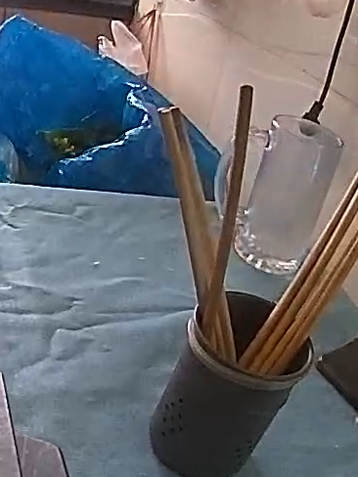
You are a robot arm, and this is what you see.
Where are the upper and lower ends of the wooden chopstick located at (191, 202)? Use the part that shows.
(170, 106) and (207, 300)

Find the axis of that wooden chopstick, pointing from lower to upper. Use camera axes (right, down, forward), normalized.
[-0.18, -0.94, -0.29]

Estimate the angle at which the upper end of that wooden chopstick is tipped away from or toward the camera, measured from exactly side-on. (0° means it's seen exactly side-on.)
Toward by 14°

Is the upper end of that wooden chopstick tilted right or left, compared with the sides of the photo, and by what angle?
Left by 11°

